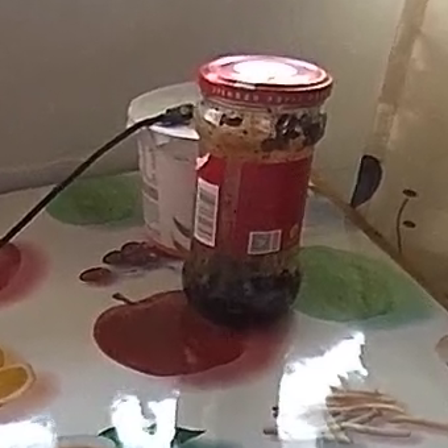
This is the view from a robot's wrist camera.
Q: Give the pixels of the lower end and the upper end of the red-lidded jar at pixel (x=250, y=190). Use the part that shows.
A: (x=240, y=327) and (x=264, y=53)
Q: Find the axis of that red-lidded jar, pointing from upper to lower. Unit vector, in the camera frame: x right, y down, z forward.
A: (-0.03, 0.91, 0.42)
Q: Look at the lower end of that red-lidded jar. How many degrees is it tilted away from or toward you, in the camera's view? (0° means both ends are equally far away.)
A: 23 degrees away
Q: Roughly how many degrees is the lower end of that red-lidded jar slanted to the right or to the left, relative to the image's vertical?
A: 5 degrees left
